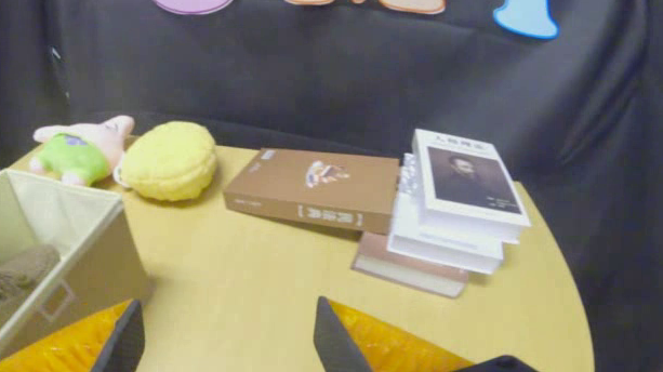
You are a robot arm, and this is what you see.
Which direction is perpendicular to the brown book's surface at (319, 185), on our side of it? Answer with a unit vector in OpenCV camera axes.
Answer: x=-0.03, y=-0.82, z=-0.57
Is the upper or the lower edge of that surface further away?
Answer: The upper edge.
